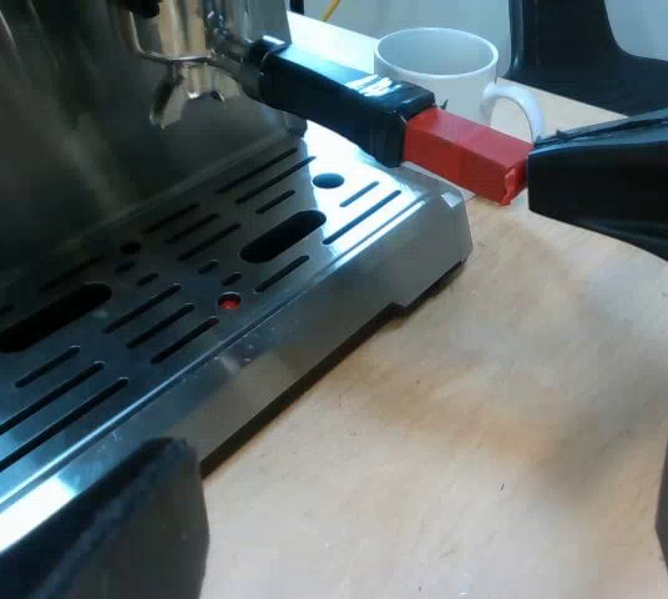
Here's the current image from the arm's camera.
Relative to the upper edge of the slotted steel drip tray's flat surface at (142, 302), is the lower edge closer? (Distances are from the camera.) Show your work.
Normal (right, down, forward): x=-0.03, y=-0.77, z=-0.64
Result: Yep.
